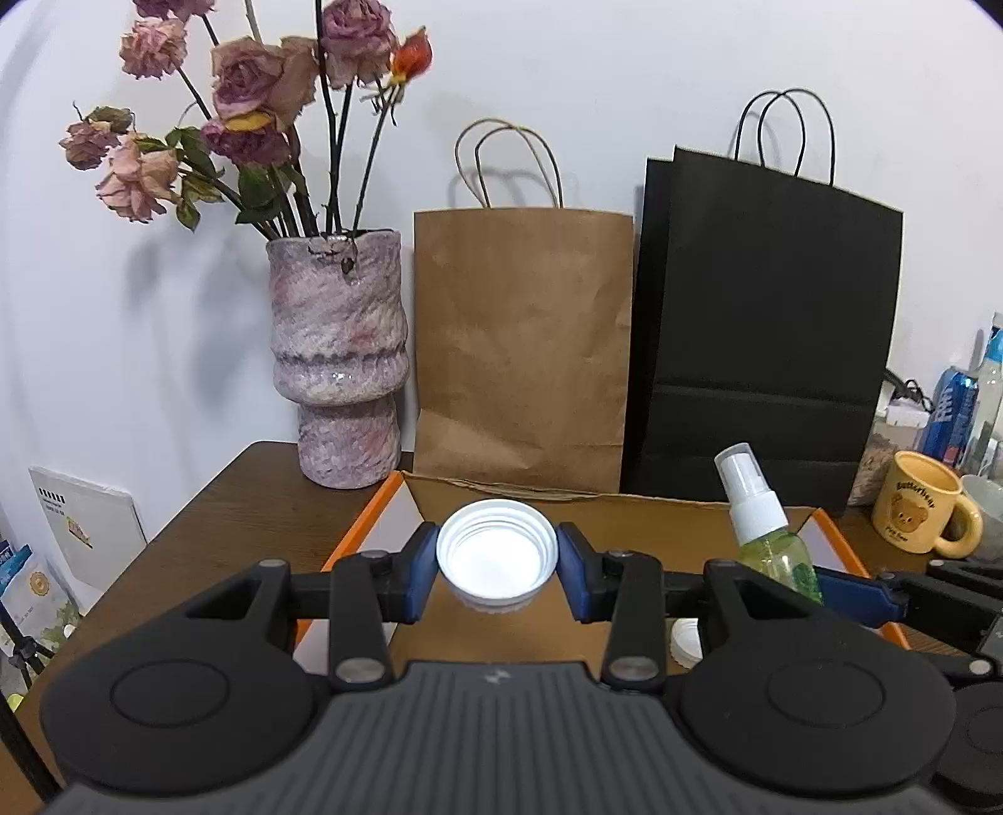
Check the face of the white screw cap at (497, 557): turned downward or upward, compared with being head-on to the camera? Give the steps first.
Normal (right, down, forward): [0.02, -0.74, -0.67]
Result: Up
